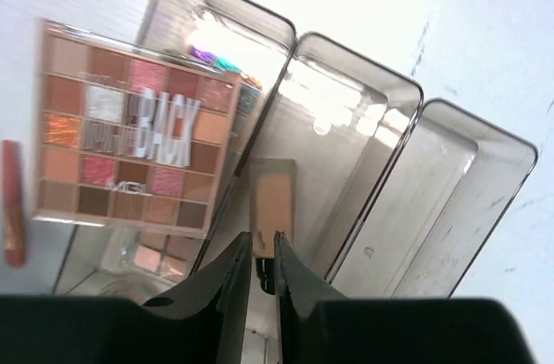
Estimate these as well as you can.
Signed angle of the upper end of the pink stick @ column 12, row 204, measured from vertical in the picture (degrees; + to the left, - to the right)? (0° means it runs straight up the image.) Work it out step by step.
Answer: Ends: upper column 10, row 140; lower column 15, row 268
Result: 2
